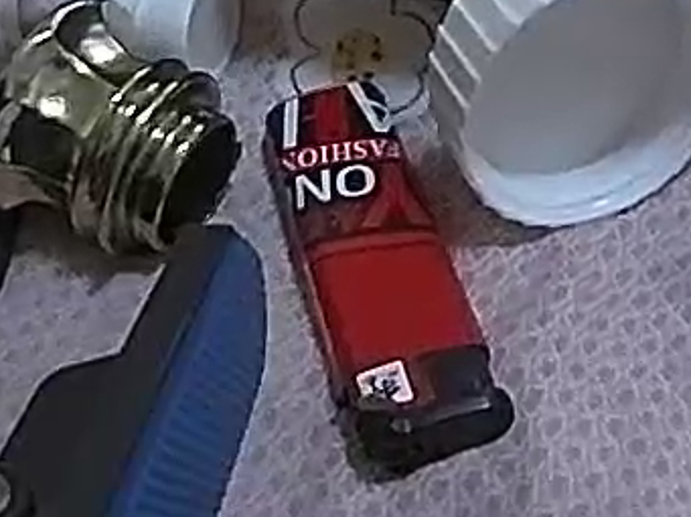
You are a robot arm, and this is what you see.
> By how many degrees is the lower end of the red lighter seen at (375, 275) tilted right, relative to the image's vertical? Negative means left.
20
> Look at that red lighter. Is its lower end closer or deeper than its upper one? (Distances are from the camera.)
closer
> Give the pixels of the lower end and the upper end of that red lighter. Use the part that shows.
(442, 459) and (311, 90)
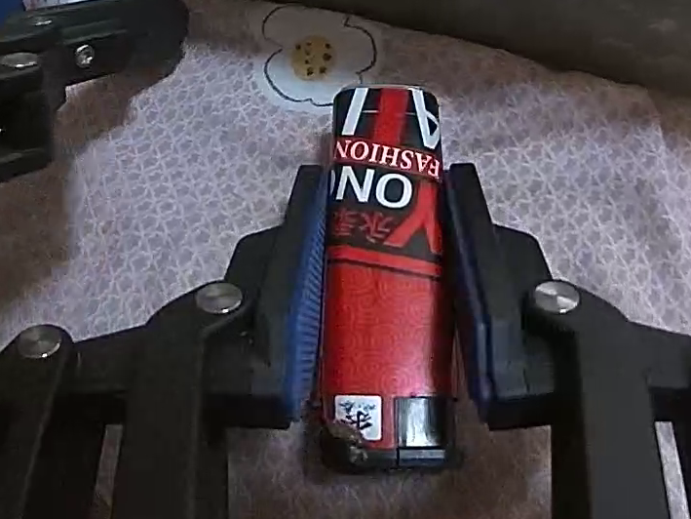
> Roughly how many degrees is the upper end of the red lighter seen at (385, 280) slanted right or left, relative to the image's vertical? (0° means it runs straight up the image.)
right by 2°
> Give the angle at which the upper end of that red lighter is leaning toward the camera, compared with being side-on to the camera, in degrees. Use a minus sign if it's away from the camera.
-23
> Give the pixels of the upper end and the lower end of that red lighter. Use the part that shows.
(392, 86) and (378, 472)
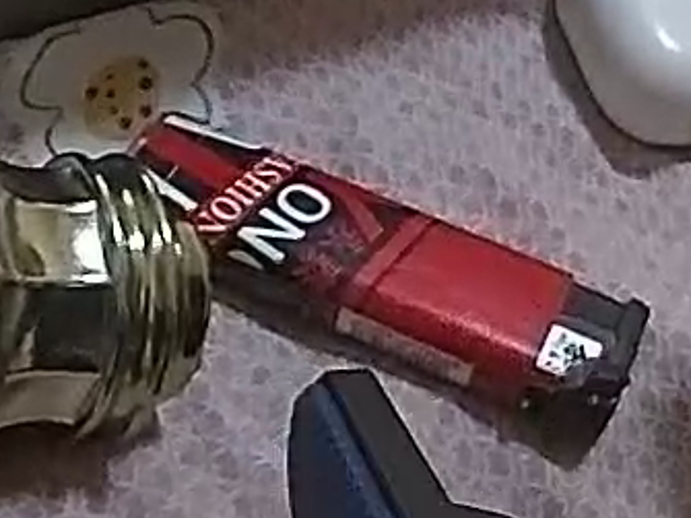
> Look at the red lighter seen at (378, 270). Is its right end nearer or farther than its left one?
nearer
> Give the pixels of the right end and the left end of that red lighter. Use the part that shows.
(619, 399) and (134, 140)
